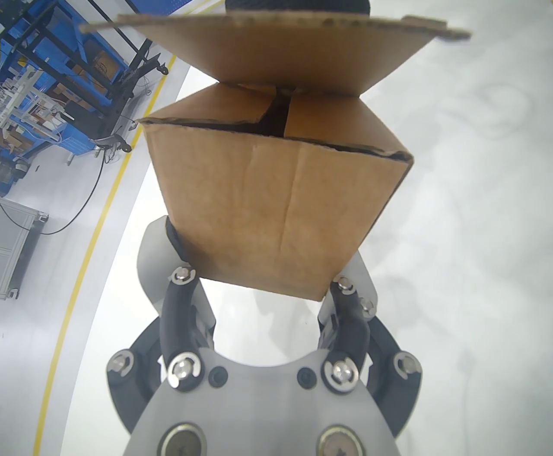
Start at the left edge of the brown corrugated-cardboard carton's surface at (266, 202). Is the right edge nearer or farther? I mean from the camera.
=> Nearer.
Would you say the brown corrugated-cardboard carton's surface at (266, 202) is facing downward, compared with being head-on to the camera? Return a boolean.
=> True
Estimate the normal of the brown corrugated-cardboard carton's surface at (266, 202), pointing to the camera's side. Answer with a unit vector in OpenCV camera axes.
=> [-0.15, 0.67, -0.72]
